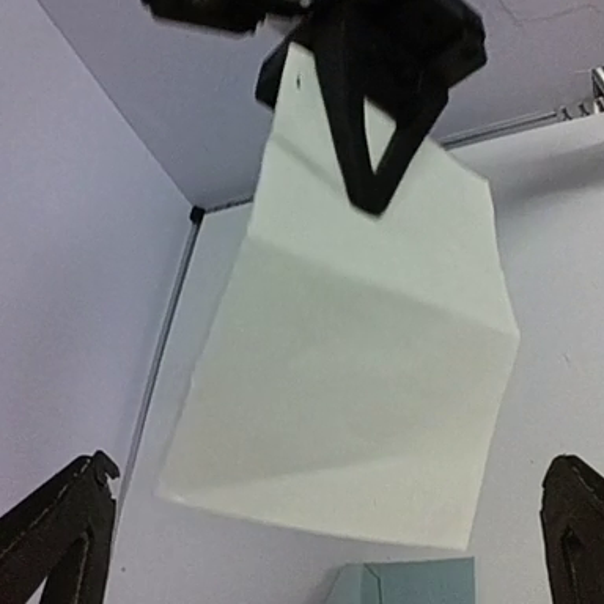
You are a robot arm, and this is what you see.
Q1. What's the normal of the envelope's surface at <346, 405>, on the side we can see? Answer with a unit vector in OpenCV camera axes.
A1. [0.37, 0.16, -0.92]

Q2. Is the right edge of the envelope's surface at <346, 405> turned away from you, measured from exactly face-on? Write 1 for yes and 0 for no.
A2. 1

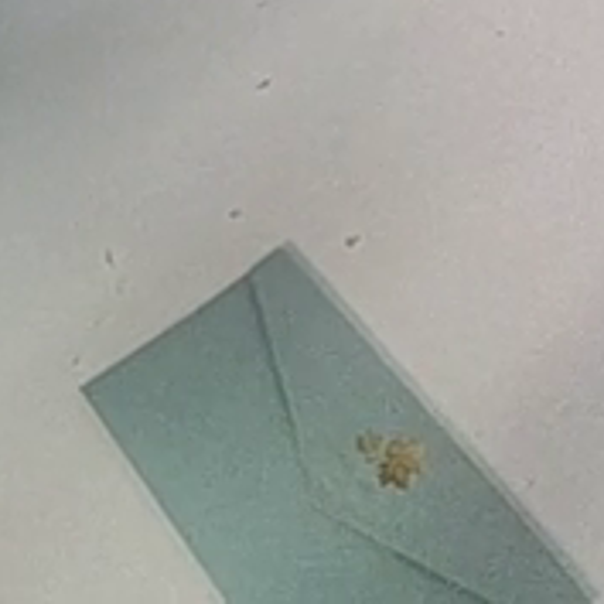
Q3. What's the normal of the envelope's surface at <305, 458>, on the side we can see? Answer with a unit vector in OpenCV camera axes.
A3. [-0.01, -0.41, -0.91]

